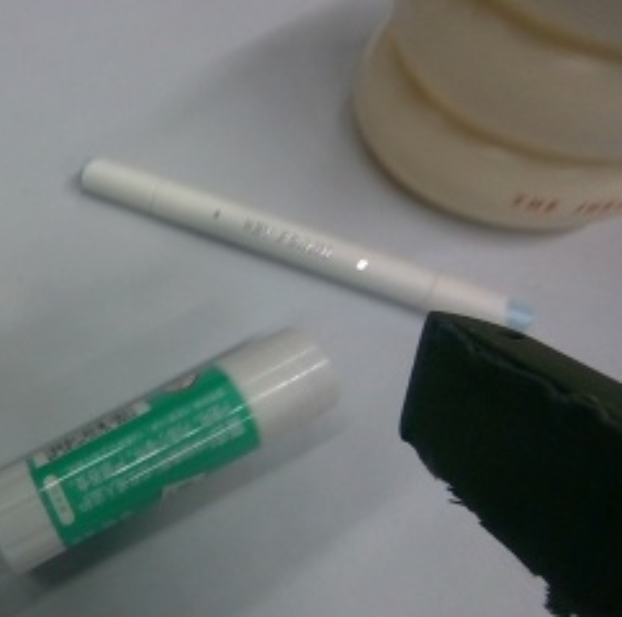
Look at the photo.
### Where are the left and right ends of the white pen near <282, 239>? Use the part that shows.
<82, 172> and <530, 323>

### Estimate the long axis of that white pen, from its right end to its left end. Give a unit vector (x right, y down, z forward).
x=-0.93, y=-0.36, z=-0.10

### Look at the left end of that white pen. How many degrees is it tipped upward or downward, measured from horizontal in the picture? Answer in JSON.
{"direction": "up", "degrees": 19}

